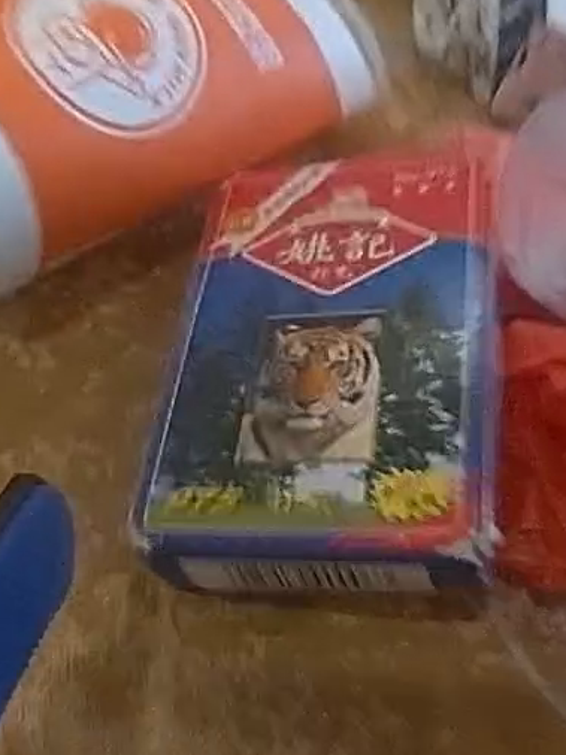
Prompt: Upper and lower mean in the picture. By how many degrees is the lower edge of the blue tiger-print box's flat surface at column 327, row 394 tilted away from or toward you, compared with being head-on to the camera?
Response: Toward by 33 degrees.

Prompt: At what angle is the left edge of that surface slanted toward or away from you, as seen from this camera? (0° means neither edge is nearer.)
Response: Away by 14 degrees.

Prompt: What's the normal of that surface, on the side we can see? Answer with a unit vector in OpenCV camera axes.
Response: [-0.24, -0.55, -0.80]

